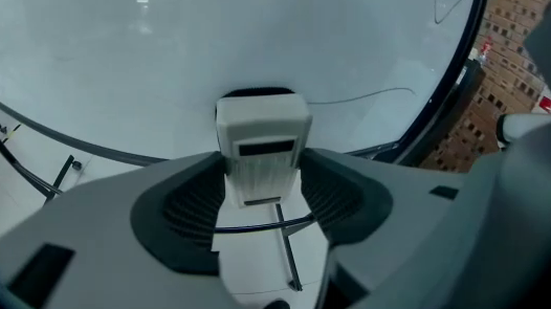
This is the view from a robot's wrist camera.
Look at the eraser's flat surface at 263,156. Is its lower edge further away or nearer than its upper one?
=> Further away
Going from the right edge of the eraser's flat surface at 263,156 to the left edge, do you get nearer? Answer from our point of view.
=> Yes
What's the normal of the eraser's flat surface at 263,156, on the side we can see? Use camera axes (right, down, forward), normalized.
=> (0.19, 0.75, -0.64)
